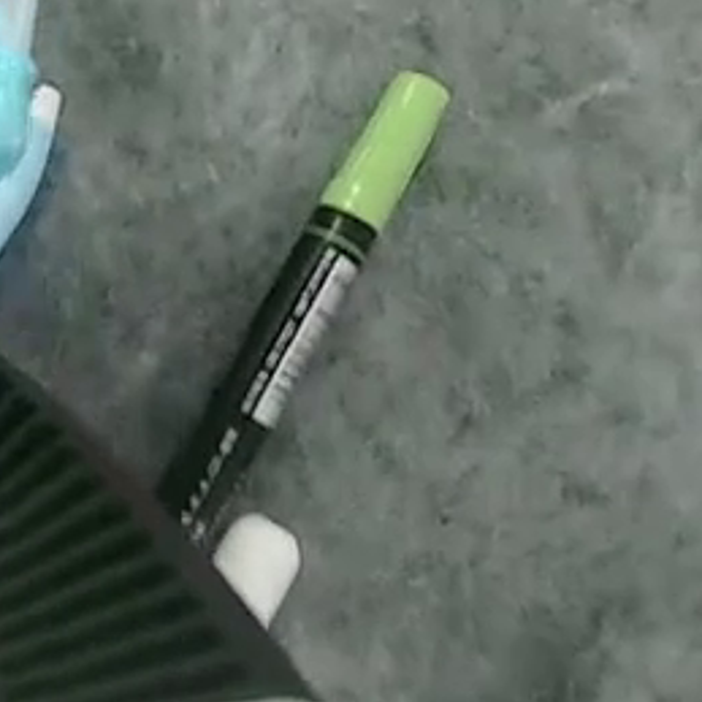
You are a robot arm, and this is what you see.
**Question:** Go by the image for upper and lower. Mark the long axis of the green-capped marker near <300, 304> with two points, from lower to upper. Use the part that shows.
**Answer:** <175, 527> and <429, 77>

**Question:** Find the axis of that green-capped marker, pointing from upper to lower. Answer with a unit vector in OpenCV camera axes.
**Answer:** [-0.47, 0.86, -0.20]

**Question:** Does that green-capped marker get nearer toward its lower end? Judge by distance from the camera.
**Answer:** Yes

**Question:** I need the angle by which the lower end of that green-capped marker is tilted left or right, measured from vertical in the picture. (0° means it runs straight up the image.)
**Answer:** Left by 30 deg

